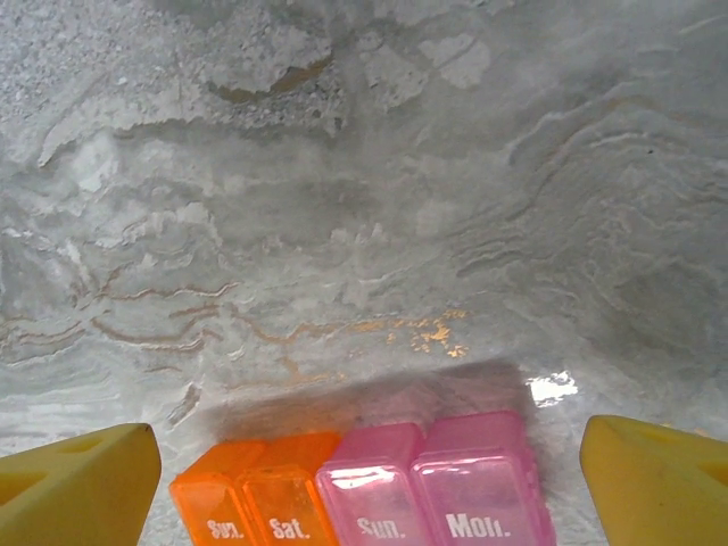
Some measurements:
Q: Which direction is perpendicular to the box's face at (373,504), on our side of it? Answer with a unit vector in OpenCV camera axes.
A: x=-0.28, y=0.28, z=-0.92
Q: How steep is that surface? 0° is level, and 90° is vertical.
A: 4 deg
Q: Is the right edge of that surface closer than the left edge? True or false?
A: true
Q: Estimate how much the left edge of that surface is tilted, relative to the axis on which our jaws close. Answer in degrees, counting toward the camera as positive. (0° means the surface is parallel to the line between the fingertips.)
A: -16
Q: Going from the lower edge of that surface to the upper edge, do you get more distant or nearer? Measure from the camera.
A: nearer
